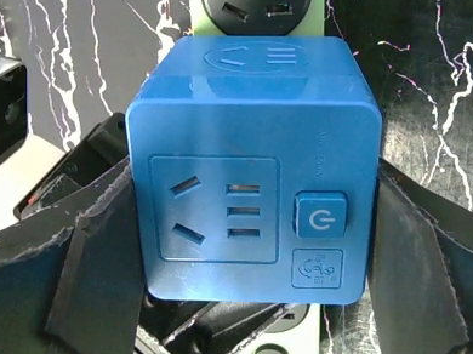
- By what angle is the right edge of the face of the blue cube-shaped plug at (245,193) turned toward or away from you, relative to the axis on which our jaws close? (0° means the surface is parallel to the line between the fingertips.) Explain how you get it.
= Normal (right, down, forward): (-0.12, 0.49, -0.87)
Line between the fingertips: (1.00, 0.00, -0.06)
Result: 4 degrees toward me
